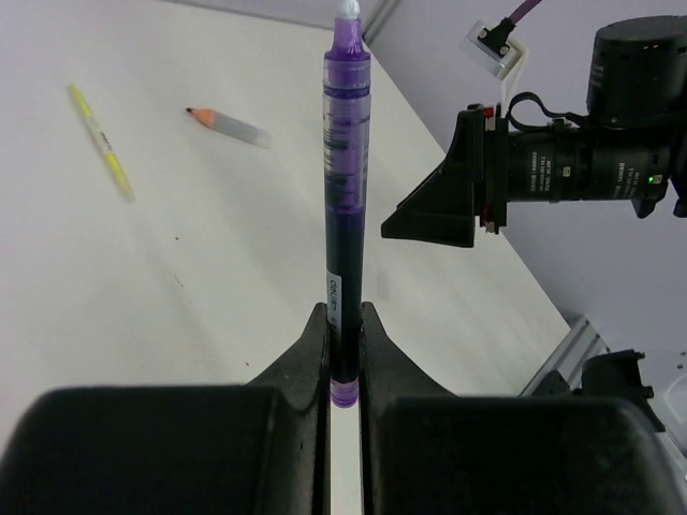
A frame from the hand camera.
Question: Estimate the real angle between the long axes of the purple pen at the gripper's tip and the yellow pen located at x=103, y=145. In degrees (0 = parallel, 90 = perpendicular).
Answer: 55°

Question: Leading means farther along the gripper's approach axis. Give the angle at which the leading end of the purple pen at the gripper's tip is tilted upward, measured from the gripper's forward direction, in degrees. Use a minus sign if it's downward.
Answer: 75

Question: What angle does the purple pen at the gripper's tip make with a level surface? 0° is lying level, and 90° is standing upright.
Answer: 54°

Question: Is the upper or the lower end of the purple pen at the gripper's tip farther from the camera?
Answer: The lower end

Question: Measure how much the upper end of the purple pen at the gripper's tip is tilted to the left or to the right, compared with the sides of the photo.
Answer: 1° to the right

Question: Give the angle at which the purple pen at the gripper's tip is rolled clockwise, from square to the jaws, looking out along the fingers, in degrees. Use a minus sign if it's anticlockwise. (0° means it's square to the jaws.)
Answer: 1

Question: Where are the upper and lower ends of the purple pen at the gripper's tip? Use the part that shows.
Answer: x=348, y=0 and x=343, y=407

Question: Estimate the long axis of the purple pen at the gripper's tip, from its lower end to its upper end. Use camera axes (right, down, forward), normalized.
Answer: x=0.01, y=-0.82, z=-0.57

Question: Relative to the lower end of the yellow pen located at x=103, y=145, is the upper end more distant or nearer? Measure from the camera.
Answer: More distant

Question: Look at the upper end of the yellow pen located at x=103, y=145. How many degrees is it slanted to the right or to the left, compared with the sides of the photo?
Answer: 27° to the left

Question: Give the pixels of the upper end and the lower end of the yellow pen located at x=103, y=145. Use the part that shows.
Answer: x=71, y=83 and x=132, y=201

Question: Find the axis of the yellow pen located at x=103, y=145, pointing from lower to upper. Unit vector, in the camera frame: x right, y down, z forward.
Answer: x=-0.52, y=-0.83, z=0.19

